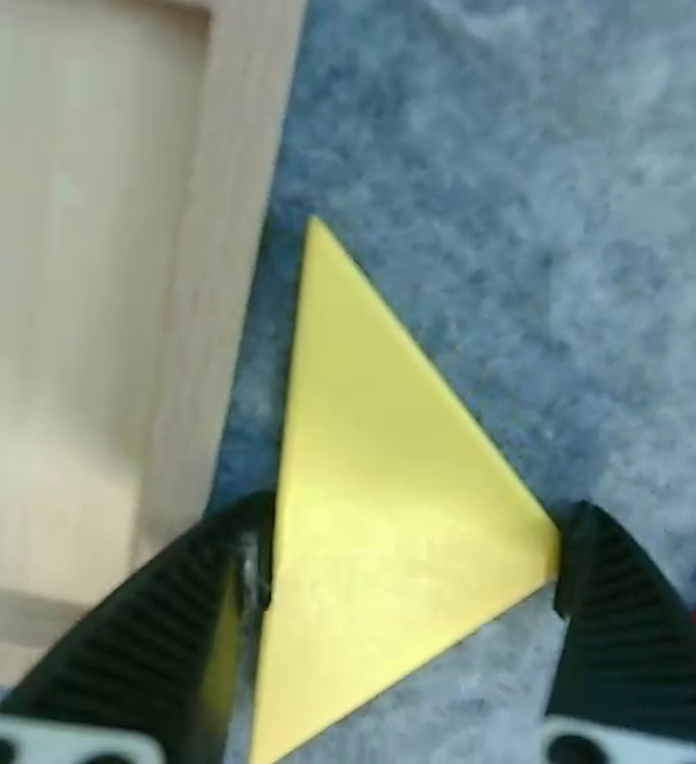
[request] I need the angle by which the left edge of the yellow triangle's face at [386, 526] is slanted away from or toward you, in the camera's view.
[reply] 4° toward me
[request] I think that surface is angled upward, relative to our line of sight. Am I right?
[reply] nope
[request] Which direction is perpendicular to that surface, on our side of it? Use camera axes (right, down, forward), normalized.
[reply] x=0.01, y=0.28, z=-0.96
